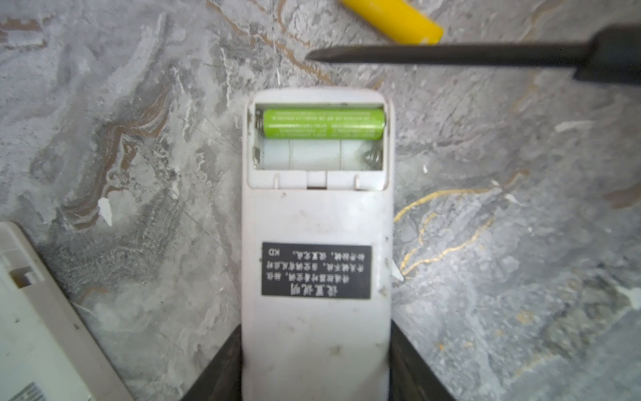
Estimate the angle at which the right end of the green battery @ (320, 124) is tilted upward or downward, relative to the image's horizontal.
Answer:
Down by 1°.
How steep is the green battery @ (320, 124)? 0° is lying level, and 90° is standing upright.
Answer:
3°.
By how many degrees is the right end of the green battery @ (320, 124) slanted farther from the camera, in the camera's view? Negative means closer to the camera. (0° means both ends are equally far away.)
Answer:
-2
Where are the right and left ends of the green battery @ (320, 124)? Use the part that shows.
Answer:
(384, 125) and (257, 123)
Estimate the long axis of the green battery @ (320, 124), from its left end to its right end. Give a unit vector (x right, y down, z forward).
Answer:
(1.00, 0.03, -0.03)
